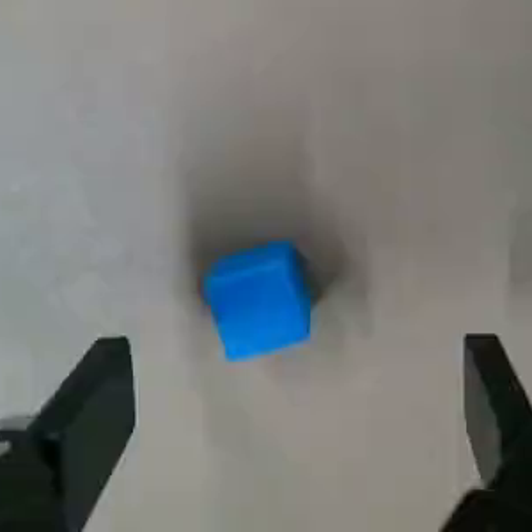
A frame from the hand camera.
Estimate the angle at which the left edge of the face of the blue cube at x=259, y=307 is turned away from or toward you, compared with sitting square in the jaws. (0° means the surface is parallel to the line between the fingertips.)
toward by 1°
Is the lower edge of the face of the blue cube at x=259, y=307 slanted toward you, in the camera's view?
no
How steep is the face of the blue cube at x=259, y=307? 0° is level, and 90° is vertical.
2°
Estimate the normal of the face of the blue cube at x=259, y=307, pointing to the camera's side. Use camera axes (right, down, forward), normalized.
(-0.10, 0.32, -0.94)
